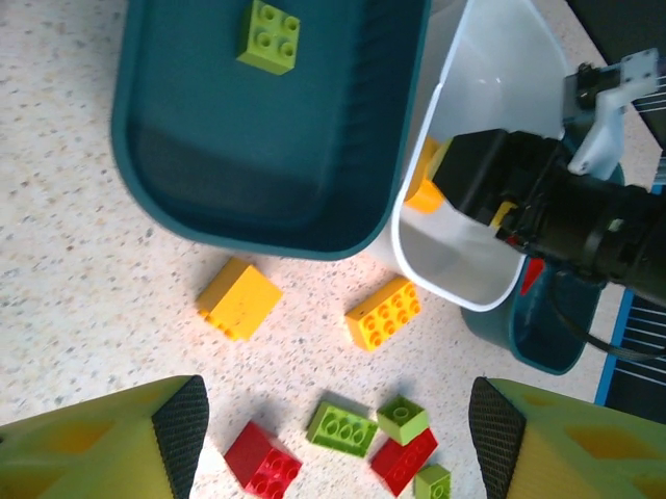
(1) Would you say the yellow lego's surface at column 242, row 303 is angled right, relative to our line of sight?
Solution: yes
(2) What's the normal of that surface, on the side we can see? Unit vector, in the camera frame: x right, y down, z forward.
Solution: (0.55, 0.12, -0.83)
